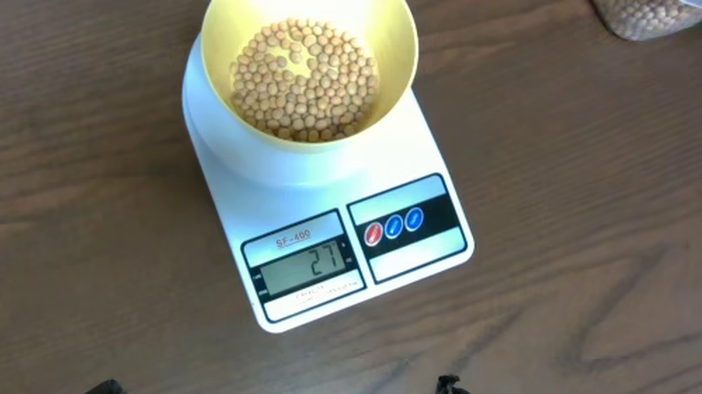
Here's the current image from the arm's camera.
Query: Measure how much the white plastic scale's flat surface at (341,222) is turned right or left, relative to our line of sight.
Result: 10 degrees right
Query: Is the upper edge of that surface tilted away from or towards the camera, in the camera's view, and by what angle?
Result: 8 degrees away
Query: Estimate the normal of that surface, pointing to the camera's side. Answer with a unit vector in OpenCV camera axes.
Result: x=0.19, y=-0.18, z=-0.96
